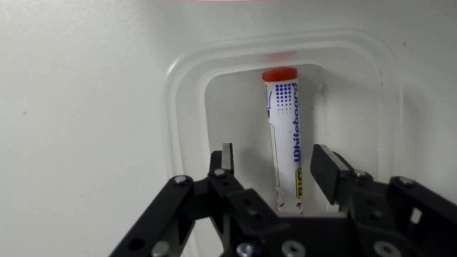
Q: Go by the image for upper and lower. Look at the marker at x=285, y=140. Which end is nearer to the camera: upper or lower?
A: The upper end.
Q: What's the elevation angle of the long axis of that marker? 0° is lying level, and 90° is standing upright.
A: 1 degree.
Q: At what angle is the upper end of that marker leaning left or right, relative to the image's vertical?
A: Left by 5 degrees.
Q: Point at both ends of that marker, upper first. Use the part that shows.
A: x=279, y=67 and x=291, y=215
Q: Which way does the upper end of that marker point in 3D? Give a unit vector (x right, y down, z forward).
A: x=-0.14, y=-0.96, z=-0.26
